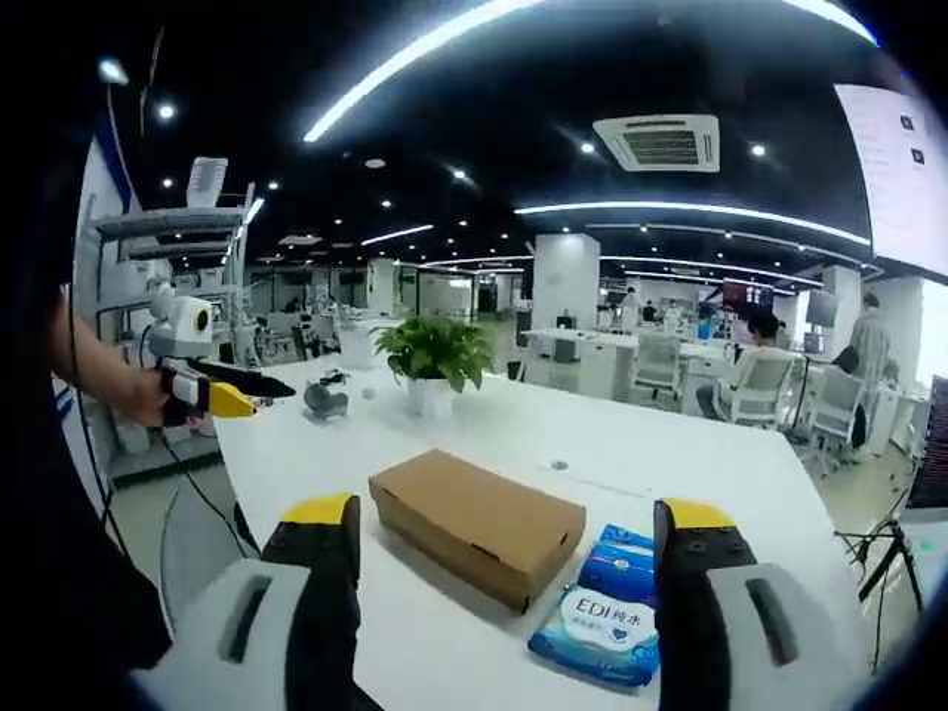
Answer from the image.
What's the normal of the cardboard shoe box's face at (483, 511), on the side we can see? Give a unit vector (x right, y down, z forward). [0.02, -0.98, -0.17]
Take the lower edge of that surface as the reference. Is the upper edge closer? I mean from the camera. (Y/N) N
